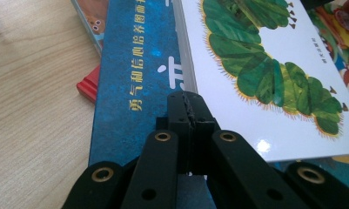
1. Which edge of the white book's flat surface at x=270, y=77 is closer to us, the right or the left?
left
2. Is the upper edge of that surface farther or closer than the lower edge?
farther
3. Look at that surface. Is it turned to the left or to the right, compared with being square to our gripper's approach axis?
right
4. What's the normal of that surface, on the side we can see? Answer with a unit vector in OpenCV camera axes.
x=0.29, y=-0.38, z=-0.88
